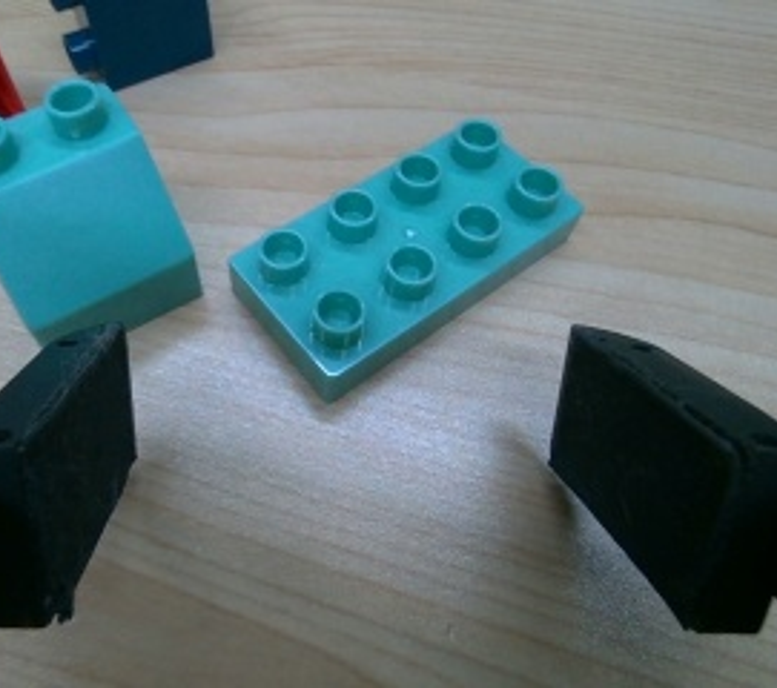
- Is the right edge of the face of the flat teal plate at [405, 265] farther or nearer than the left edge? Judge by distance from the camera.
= Farther.
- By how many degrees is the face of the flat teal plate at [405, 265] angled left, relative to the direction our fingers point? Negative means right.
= -1
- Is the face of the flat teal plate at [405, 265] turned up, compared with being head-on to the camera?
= Yes.
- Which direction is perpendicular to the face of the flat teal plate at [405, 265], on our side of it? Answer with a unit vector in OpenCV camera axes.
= (0.16, -0.46, -0.87)
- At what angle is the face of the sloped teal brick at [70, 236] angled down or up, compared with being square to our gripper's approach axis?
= Up by 6°.
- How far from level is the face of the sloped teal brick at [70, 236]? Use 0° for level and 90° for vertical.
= 46°.
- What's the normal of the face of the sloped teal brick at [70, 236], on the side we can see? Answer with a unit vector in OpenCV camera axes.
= (0.50, 0.20, -0.85)
